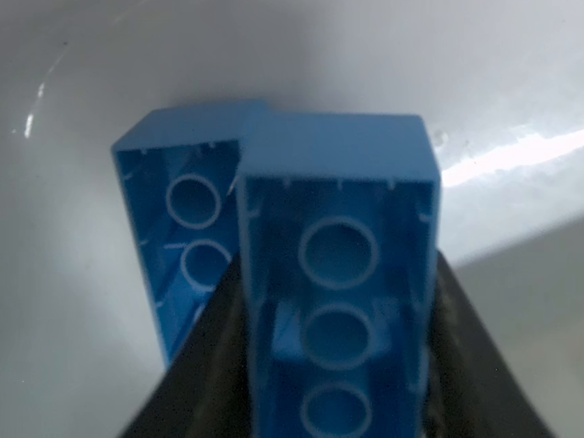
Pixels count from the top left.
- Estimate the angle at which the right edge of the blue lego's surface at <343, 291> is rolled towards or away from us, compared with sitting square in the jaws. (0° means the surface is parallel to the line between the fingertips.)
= 0°
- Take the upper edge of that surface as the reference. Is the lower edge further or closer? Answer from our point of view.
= further
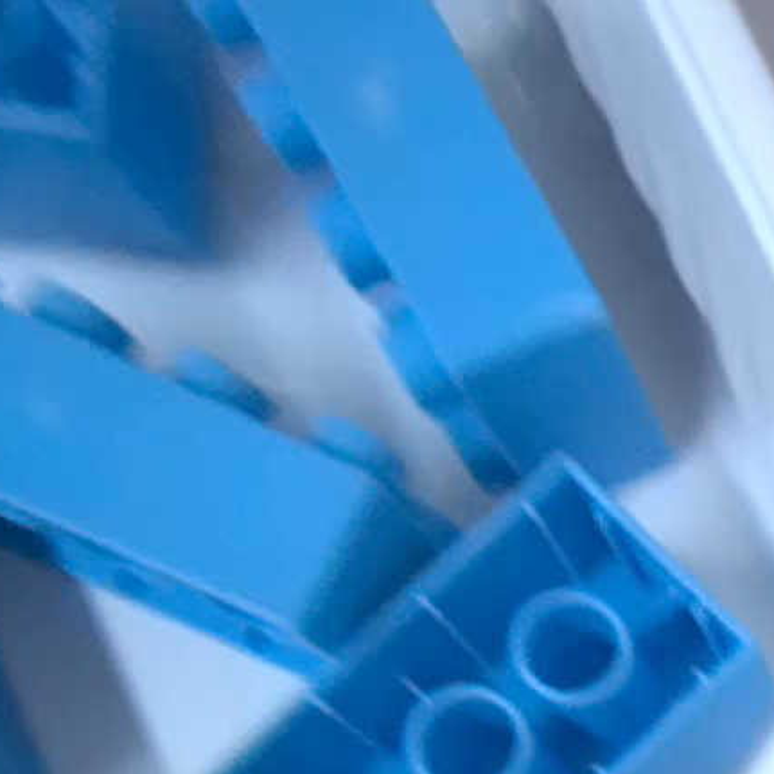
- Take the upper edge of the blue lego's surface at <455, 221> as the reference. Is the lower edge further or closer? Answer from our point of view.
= closer
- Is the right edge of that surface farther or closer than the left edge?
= closer
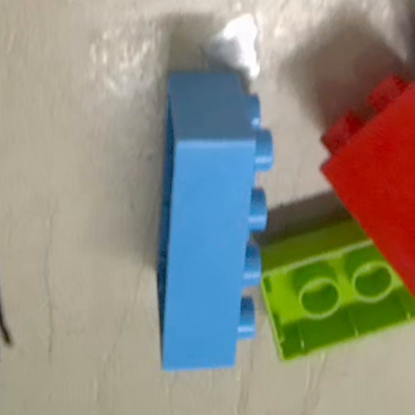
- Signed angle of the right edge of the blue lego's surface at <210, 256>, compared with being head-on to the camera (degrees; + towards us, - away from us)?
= -7
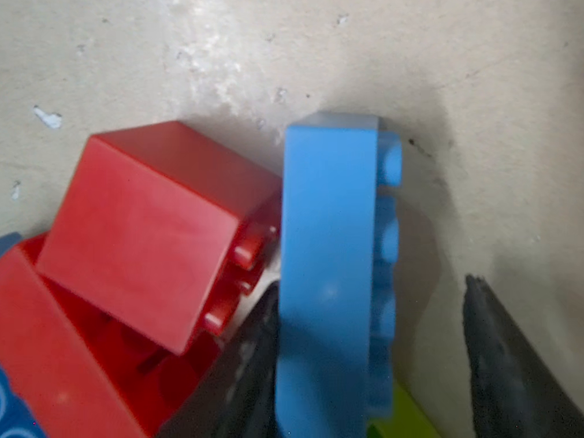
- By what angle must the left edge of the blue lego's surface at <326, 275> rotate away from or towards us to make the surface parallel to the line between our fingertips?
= turn it towards us by 4°
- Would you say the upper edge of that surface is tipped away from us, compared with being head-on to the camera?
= no
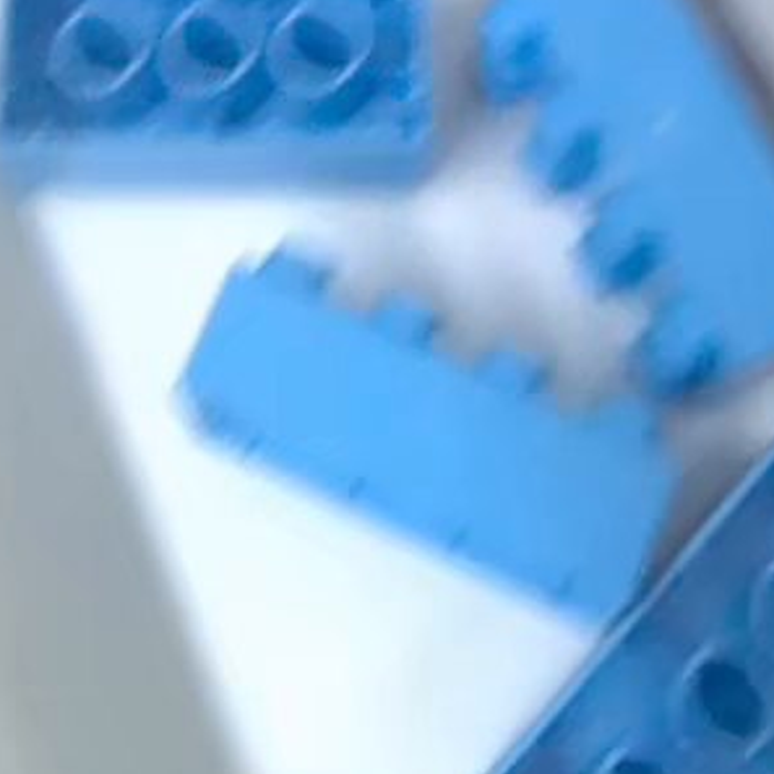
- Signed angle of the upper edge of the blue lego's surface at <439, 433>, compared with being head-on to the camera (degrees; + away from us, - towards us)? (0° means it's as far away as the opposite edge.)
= 10
